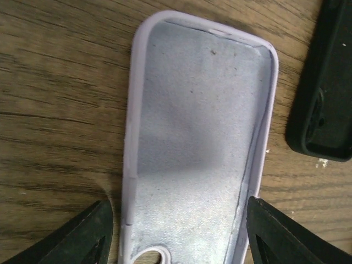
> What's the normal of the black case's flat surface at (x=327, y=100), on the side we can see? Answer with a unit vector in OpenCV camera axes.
(0.42, 0.21, -0.88)
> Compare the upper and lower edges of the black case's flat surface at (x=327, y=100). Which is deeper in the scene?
Lower.
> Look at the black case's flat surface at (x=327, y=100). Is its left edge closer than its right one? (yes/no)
Yes.
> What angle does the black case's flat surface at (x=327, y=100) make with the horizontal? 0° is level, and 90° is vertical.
1°.
